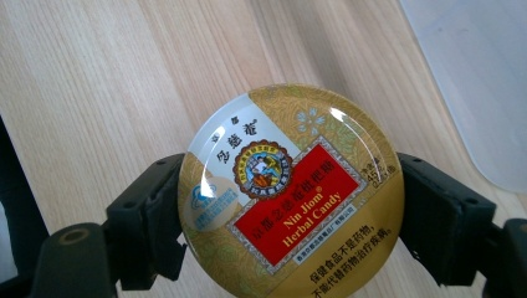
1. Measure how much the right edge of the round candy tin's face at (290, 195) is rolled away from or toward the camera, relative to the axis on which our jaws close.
1 degree toward the camera
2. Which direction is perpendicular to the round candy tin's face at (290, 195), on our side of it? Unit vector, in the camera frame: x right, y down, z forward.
[-0.01, 0.02, -1.00]
